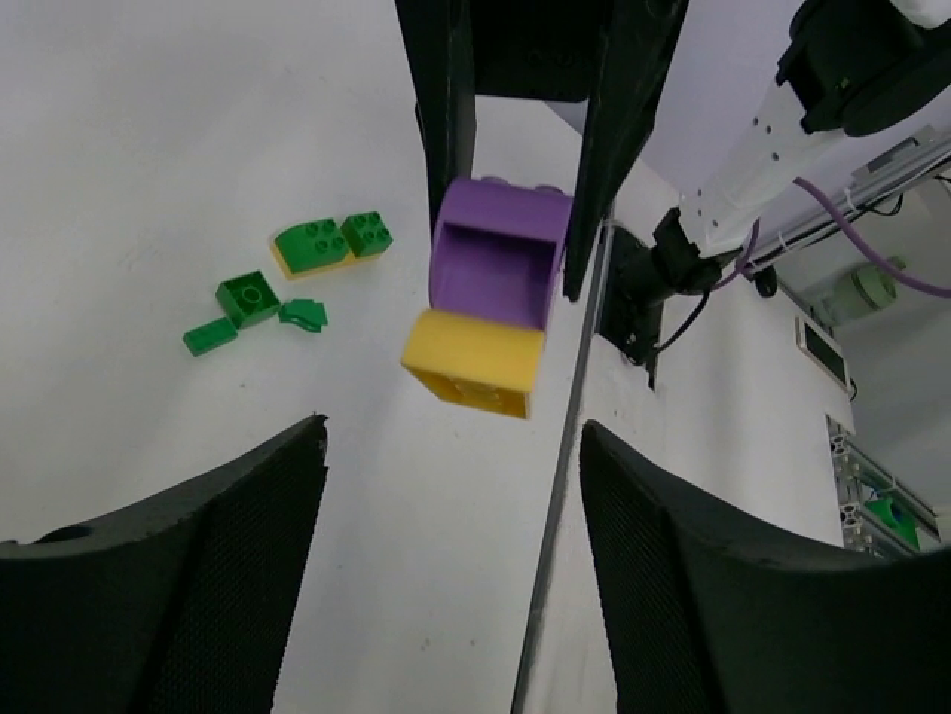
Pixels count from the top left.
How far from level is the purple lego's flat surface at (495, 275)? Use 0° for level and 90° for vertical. 43°
